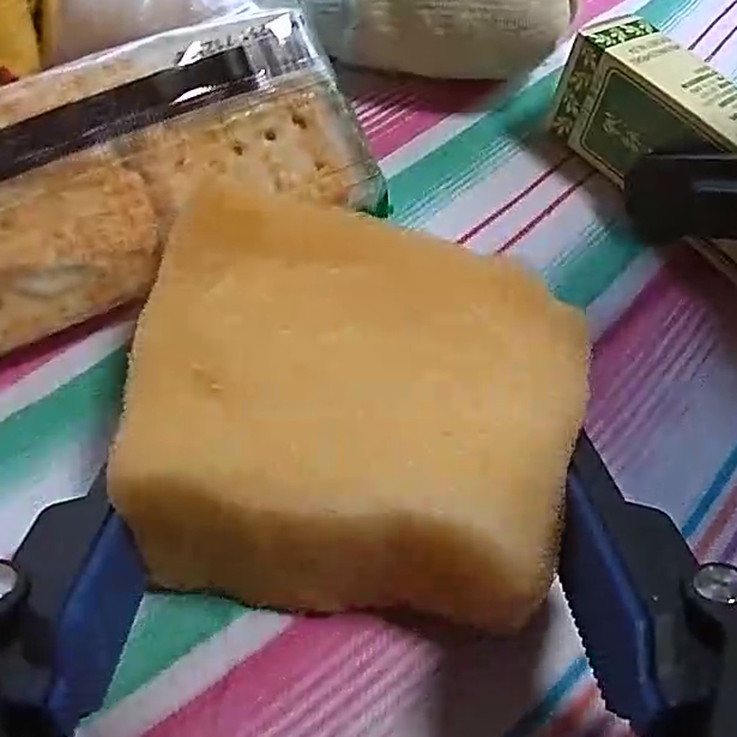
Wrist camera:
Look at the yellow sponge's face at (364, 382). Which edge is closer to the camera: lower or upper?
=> Lower
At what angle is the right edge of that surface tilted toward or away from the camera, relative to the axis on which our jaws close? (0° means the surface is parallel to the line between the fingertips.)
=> 7 deg away
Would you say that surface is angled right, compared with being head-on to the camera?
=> Yes
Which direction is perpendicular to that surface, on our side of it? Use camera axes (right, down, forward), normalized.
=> (0.16, -0.44, -0.89)
